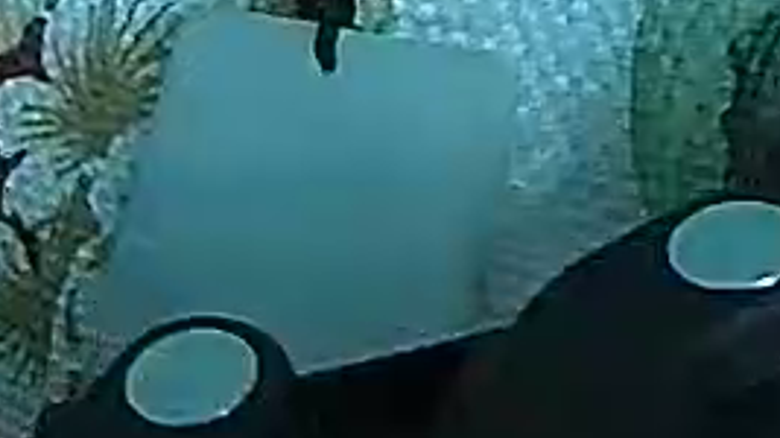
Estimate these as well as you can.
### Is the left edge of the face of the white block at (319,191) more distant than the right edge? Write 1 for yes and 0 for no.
1

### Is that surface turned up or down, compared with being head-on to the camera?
Up.

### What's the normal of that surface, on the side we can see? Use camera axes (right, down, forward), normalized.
x=-0.48, y=-0.23, z=-0.84

